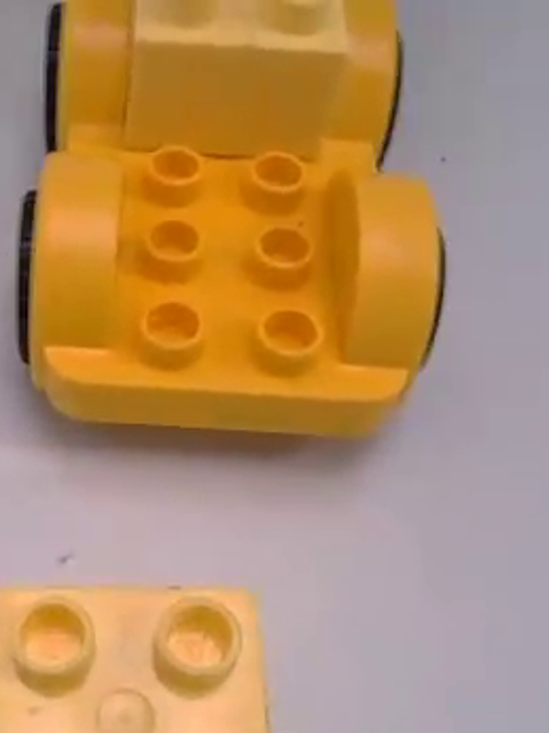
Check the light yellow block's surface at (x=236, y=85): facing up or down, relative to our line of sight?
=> Down.
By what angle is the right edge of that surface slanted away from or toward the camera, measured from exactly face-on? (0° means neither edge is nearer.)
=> Away by 1°.
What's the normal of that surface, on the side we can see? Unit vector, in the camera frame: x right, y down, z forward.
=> x=0.03, y=0.76, z=-0.65
